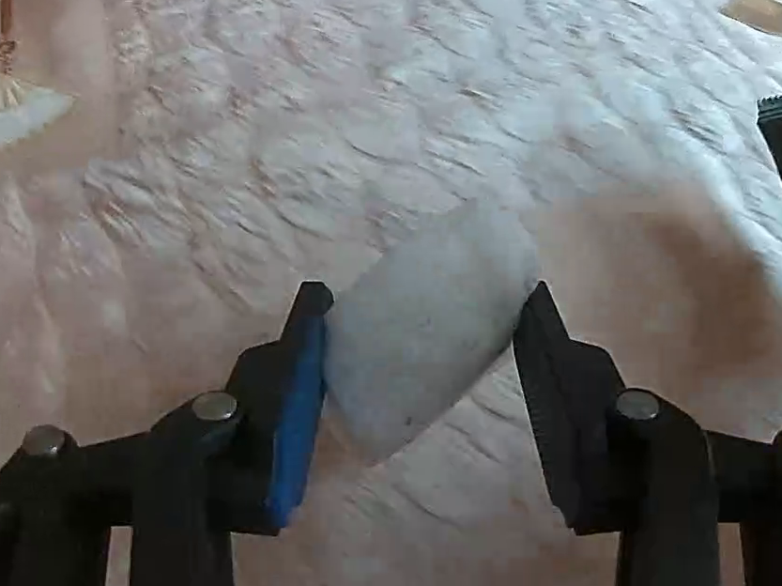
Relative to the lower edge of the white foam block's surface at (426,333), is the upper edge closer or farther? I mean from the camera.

Farther

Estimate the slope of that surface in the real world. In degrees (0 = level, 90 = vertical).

10°

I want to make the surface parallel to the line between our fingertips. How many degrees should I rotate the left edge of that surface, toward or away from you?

0°

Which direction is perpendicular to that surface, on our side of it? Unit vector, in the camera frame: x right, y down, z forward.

(-0.03, -0.25, -0.97)

